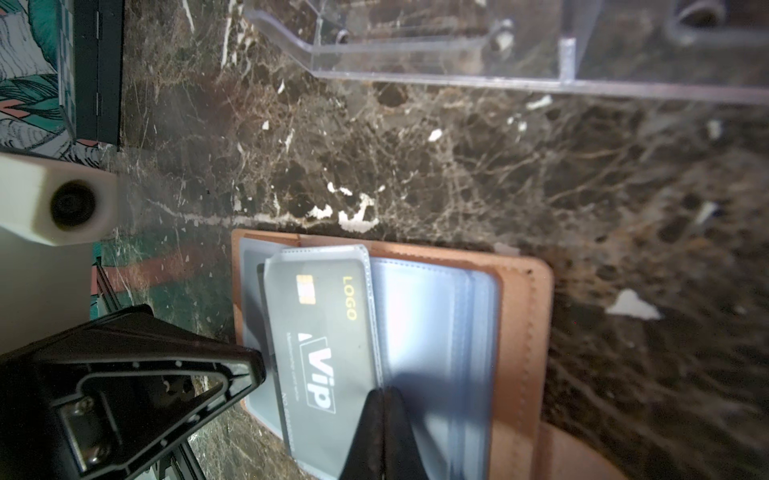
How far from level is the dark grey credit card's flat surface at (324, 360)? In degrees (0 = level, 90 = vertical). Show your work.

Normal (right, down, forward): [-0.46, 0.12, -0.88]
Up: [-0.59, 0.05, -0.81]
Result: 9°

